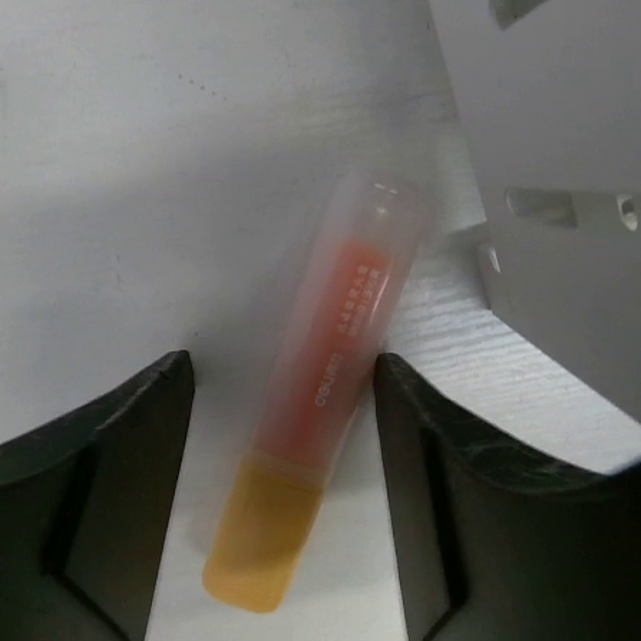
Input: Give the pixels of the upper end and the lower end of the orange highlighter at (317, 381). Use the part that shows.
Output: (385, 173) and (242, 608)
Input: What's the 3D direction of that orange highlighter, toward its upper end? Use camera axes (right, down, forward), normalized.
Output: (0.31, -0.95, -0.09)
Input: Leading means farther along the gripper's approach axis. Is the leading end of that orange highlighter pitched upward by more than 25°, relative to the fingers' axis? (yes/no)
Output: yes
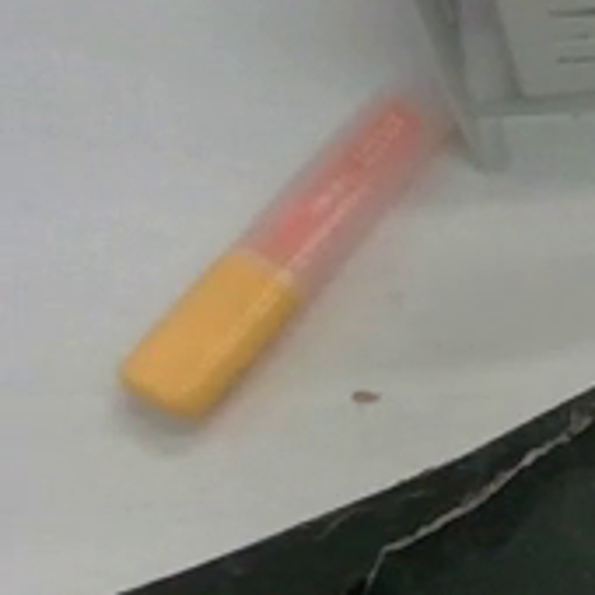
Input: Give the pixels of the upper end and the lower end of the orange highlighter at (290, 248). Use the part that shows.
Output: (420, 105) and (148, 403)
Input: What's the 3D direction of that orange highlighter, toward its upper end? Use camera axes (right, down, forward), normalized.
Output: (0.60, -0.77, 0.23)
